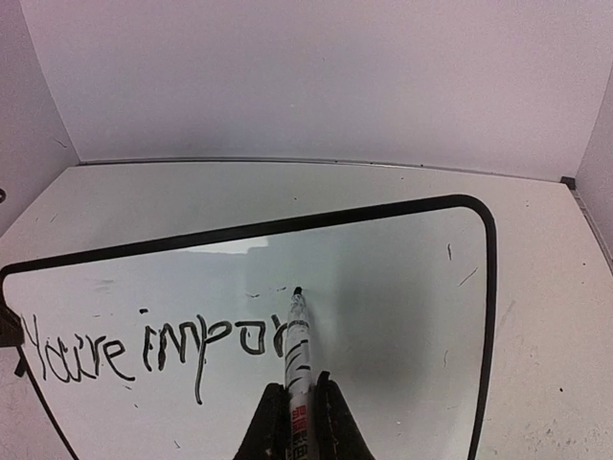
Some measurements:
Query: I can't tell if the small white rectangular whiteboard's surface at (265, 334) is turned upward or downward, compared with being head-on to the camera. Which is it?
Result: Down.
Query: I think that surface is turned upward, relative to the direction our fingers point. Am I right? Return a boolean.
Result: True
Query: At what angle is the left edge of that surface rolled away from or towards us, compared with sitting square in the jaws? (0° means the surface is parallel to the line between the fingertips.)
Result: Away by 1 degree.
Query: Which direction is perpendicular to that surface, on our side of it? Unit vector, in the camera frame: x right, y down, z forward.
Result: (0.01, 0.15, -0.99)
